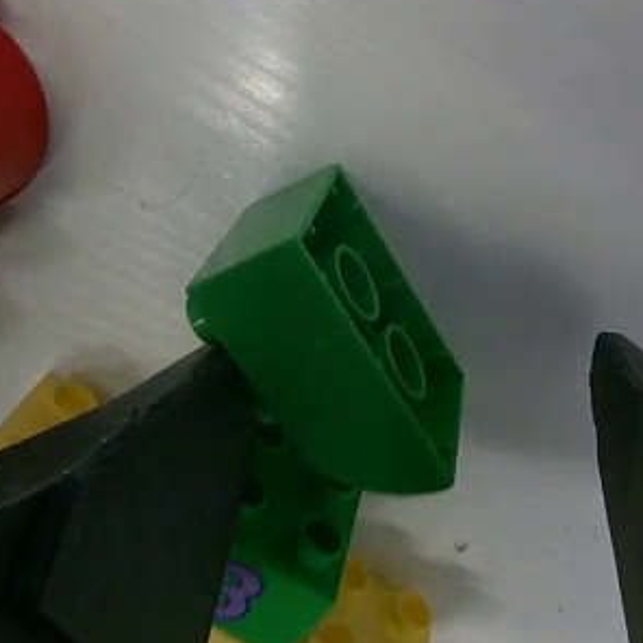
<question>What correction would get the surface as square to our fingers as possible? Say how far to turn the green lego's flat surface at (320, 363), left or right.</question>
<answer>turn it 4 deg right</answer>
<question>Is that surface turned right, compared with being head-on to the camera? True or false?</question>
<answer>false</answer>
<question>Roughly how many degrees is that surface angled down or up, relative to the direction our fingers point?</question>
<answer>24 deg up</answer>
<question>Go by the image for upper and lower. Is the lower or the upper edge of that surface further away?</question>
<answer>lower</answer>
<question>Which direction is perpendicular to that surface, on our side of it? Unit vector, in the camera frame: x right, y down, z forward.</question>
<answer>[-0.21, 0.51, -0.83]</answer>
